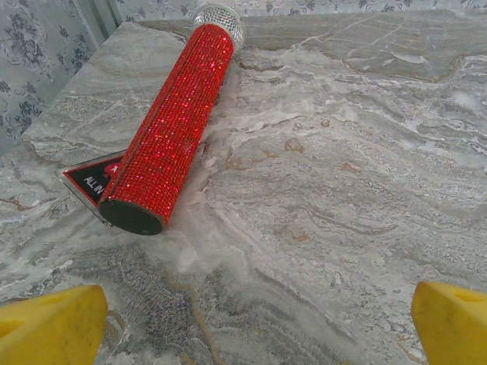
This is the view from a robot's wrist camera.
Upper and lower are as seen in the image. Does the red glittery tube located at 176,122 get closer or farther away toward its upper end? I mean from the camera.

farther away

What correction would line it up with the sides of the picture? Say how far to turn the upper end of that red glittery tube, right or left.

turn it 25° left

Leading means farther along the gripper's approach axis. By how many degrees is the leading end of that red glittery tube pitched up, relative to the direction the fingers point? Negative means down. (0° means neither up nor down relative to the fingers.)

29

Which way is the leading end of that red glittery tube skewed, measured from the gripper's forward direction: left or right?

right

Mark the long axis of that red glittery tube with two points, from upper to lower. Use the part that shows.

229,8 and 126,230

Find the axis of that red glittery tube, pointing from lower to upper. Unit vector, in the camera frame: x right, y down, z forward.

[0.19, -0.79, 0.58]

